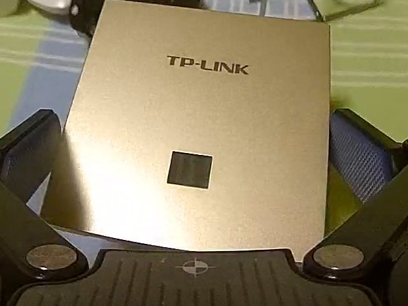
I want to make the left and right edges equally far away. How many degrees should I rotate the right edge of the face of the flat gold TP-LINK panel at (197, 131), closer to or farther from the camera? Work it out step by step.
Normal (right, down, forward): [-0.02, -0.31, -0.95]
Result: Turn it farther from the camera by 2°.
